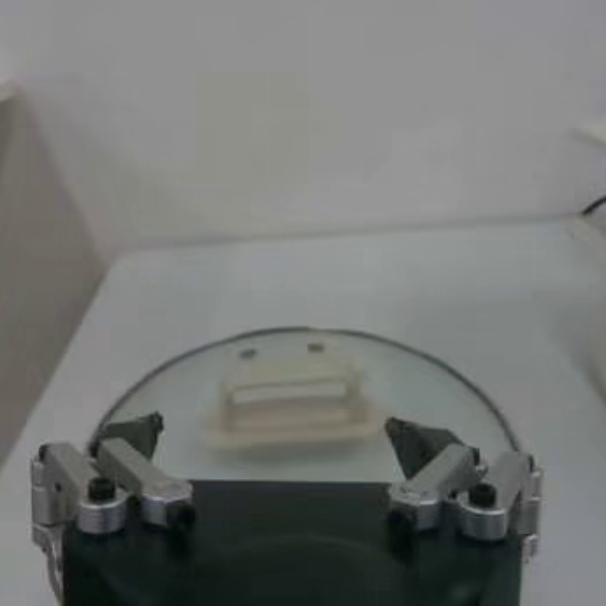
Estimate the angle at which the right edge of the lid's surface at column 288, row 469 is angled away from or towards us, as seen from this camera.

4° towards

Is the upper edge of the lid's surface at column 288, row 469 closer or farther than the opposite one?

Farther

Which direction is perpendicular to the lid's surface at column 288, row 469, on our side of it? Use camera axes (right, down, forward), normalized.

(-0.05, -0.84, -0.54)

